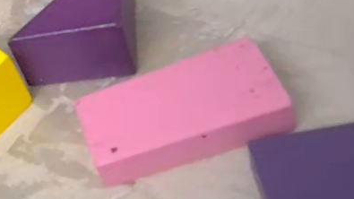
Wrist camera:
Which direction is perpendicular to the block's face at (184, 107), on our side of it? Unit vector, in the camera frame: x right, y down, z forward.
x=-0.12, y=-0.56, z=-0.82

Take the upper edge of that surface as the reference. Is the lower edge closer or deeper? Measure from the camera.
Closer.

